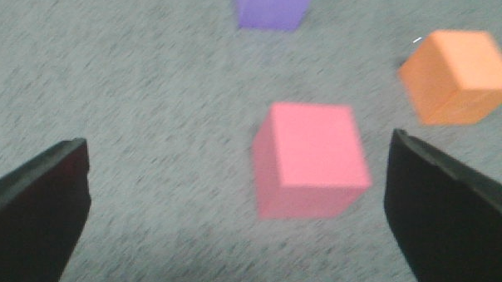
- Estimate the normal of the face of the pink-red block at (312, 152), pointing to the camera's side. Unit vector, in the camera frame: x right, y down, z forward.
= [0.21, -0.46, -0.87]
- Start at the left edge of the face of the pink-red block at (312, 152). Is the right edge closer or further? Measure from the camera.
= Further.
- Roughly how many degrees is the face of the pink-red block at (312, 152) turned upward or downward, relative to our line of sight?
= 28° up.
